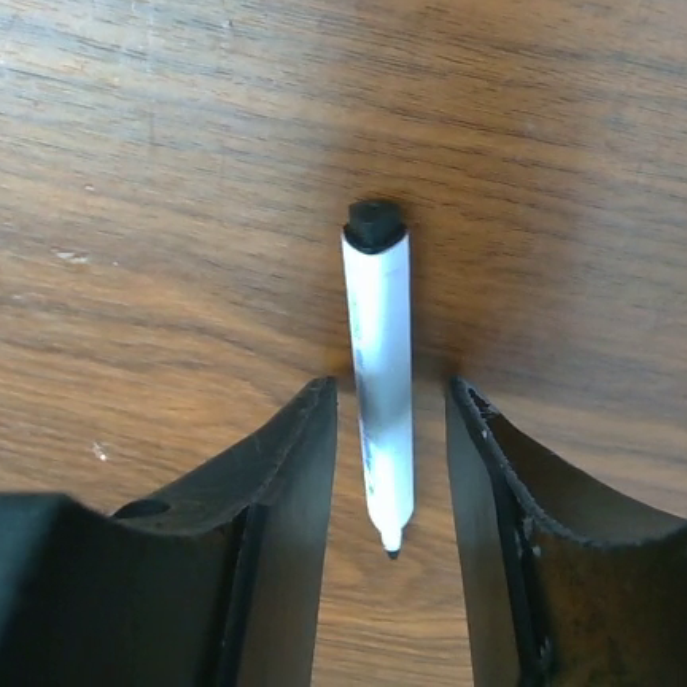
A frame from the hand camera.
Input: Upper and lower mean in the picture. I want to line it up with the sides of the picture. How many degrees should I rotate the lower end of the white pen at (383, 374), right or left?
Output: turn it 4 deg left
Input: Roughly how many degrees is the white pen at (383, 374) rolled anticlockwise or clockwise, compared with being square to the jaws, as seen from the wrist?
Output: 2 deg anticlockwise
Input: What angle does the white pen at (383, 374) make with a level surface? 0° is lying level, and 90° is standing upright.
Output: 0 deg
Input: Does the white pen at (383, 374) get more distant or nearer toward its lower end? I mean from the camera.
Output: more distant
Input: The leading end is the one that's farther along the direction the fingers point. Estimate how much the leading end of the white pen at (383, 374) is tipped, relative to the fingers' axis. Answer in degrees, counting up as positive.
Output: 74
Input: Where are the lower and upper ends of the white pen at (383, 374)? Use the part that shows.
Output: (395, 557) and (372, 200)
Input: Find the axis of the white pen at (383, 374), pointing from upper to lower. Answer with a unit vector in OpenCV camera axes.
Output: (0.09, 0.80, 0.60)
